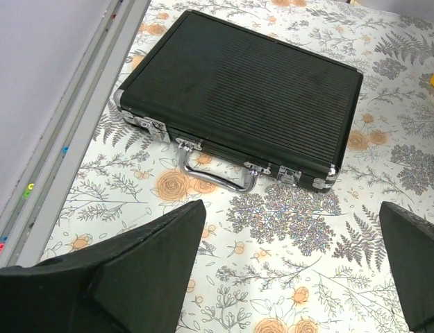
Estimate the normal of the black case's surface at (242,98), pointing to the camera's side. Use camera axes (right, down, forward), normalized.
x=-0.05, y=-0.48, z=-0.88

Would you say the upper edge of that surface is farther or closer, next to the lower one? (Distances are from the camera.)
Farther.

